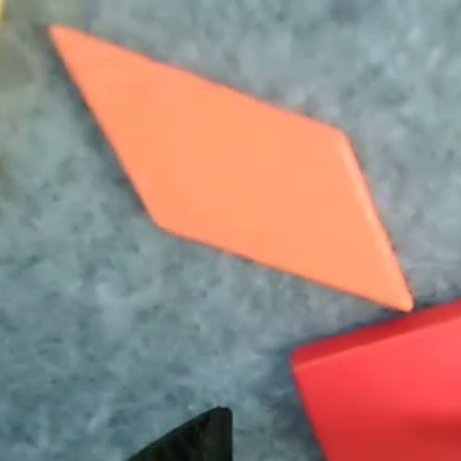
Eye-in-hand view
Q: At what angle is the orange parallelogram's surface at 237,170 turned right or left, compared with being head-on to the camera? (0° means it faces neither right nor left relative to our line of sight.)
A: 4° left
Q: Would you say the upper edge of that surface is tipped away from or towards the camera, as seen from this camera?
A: Towards the camera
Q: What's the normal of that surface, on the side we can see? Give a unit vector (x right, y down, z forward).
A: [-0.07, 0.27, -0.96]
